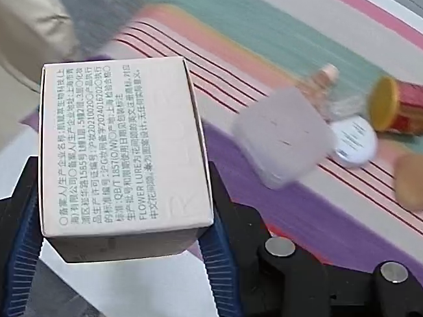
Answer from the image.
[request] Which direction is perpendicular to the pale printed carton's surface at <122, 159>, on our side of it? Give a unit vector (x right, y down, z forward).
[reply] x=0.21, y=-0.36, z=-0.91
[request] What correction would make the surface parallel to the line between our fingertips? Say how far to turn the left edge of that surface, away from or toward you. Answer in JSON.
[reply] {"turn": "none", "degrees": 0}
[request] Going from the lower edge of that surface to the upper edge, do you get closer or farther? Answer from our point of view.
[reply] farther
